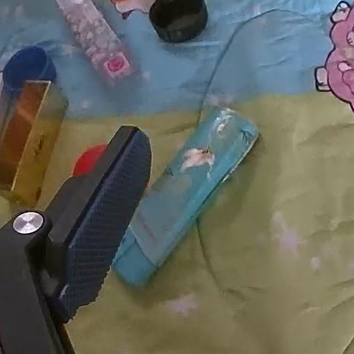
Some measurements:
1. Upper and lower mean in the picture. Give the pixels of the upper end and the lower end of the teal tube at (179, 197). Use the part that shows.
(237, 112) and (121, 280)
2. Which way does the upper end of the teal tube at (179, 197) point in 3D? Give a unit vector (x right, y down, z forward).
(0.57, -0.81, 0.15)
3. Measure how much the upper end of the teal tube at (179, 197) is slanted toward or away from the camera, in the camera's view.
7 deg away
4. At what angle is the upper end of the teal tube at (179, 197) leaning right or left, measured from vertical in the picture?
35 deg right
